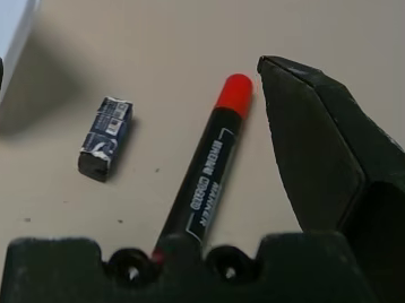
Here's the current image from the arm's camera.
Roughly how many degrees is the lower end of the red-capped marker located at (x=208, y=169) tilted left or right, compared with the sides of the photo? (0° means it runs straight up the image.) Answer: left by 23 deg
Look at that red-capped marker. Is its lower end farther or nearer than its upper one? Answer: nearer
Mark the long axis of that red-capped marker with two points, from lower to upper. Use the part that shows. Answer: (x=166, y=267) and (x=246, y=76)
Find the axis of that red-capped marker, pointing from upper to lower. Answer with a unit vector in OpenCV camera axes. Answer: (-0.35, 0.76, -0.55)
